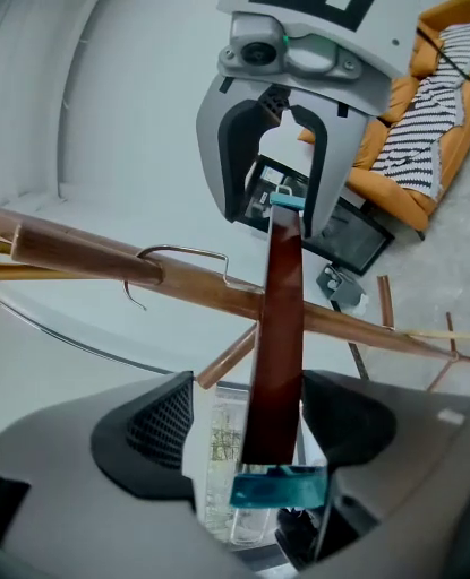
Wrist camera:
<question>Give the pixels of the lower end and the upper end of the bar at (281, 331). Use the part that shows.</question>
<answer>(265, 467) and (285, 206)</answer>
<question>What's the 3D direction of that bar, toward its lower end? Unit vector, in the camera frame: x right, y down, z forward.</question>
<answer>(-0.19, 0.83, -0.52)</answer>
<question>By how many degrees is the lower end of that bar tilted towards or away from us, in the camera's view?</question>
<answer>Towards us by 35 degrees</answer>
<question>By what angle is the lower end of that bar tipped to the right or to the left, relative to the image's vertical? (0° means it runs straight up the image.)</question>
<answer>To the left by 5 degrees</answer>
